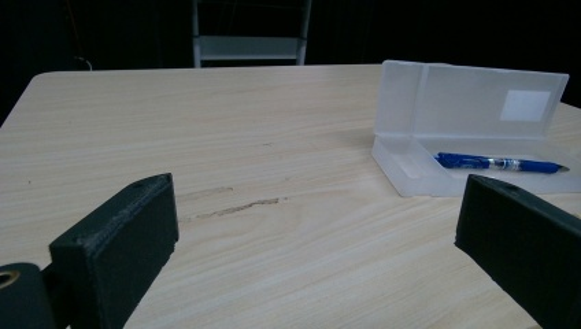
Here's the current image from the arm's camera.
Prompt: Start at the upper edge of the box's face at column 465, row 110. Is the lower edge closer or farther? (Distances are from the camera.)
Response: farther

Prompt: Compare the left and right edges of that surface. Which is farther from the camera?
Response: right

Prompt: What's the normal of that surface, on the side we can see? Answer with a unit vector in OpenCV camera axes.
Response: [0.17, 0.39, -0.90]

